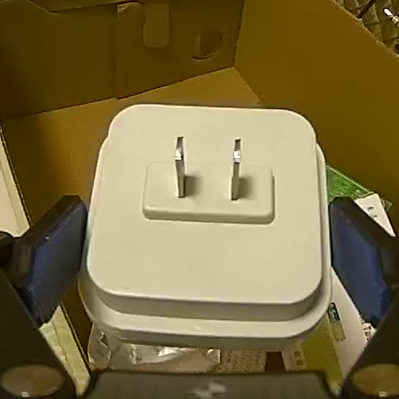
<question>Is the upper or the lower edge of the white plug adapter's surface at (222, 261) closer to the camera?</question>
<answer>lower</answer>
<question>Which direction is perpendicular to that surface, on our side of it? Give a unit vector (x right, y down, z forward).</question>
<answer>x=0.00, y=-0.48, z=-0.88</answer>
